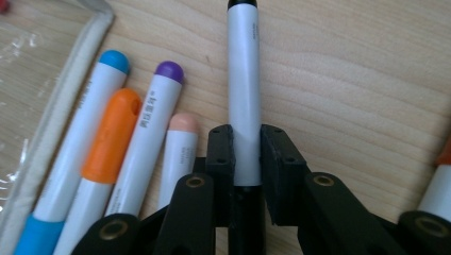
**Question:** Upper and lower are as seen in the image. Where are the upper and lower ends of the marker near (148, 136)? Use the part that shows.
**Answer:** (174, 62) and (120, 217)

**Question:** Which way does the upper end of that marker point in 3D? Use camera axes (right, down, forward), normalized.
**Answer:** (0.31, -0.95, 0.09)

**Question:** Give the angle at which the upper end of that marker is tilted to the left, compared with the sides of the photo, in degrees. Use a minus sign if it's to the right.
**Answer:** -19

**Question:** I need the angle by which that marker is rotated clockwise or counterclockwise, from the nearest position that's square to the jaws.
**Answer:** CW by 19°

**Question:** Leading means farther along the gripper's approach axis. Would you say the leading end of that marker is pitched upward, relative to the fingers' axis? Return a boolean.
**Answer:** True

